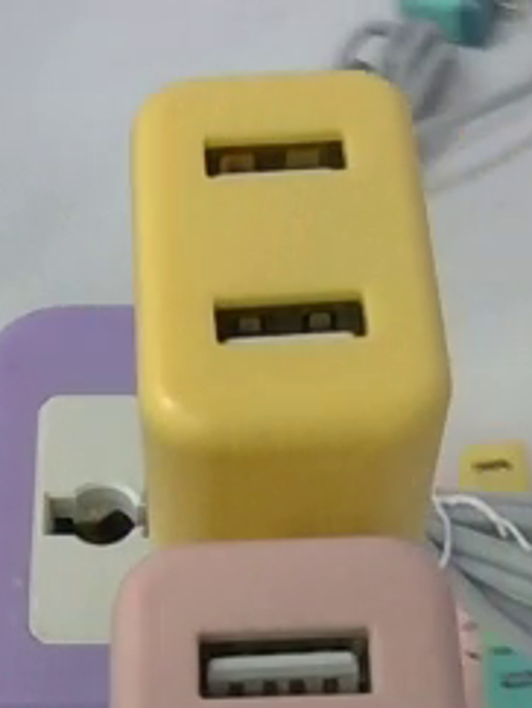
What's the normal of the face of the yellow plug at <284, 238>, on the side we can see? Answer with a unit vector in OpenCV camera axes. x=-0.01, y=-0.61, z=-0.79
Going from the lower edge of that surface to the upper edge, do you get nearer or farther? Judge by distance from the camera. Farther
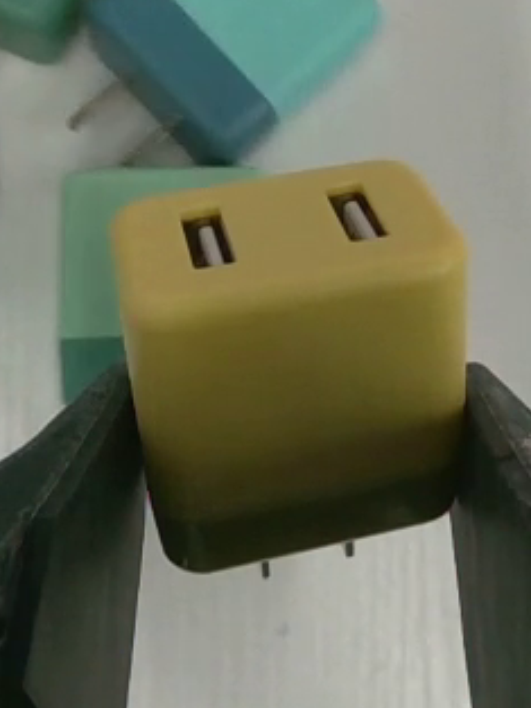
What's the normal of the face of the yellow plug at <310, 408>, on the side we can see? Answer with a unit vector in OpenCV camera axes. x=0.16, y=0.57, z=-0.80
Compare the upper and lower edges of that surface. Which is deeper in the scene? Lower
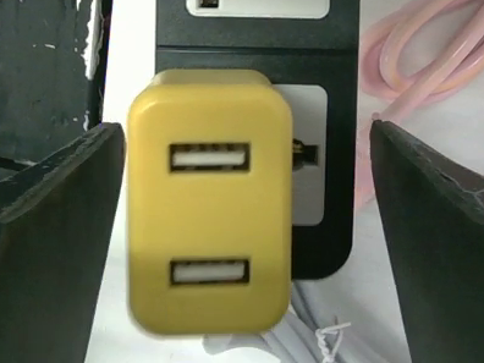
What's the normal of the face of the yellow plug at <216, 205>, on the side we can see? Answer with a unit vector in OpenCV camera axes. x=0.02, y=0.31, z=-0.95
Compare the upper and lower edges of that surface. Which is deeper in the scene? Lower
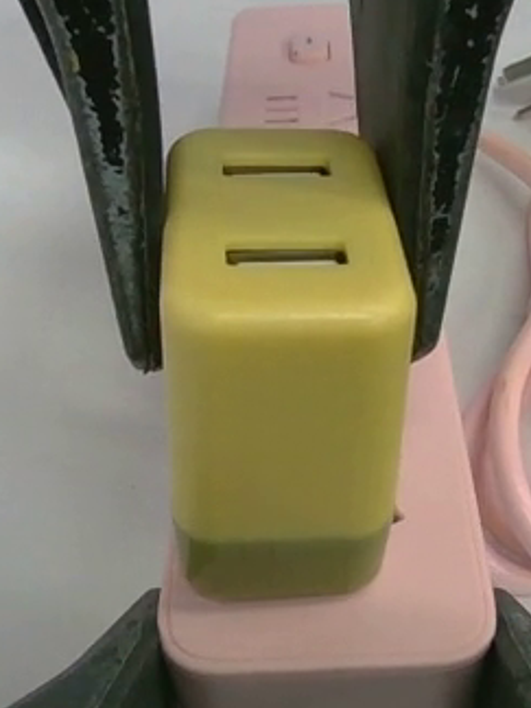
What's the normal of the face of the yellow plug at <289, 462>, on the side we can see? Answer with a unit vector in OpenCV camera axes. x=0.03, y=0.59, z=-0.81
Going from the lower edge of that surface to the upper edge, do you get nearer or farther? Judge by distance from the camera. Nearer
